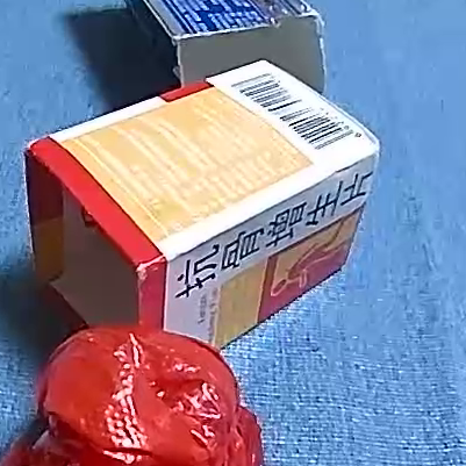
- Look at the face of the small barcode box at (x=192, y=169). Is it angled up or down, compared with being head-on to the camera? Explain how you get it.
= Normal (right, down, forward): (0.20, -0.67, -0.72)
Result: up
